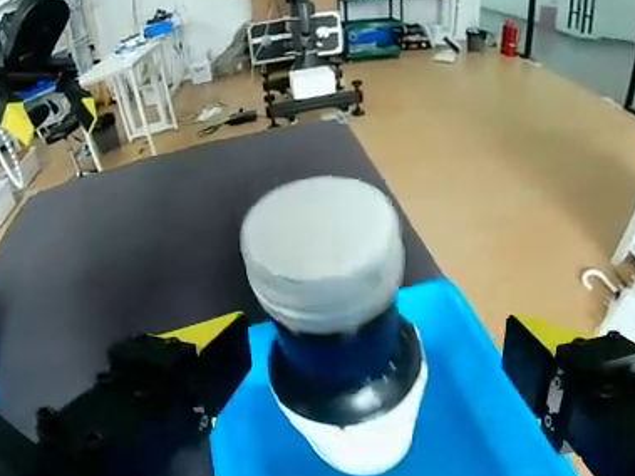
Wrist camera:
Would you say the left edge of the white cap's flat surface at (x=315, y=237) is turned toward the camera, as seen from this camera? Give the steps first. Normal (right, down, forward): x=-0.12, y=-0.60, z=-0.79
Result: no
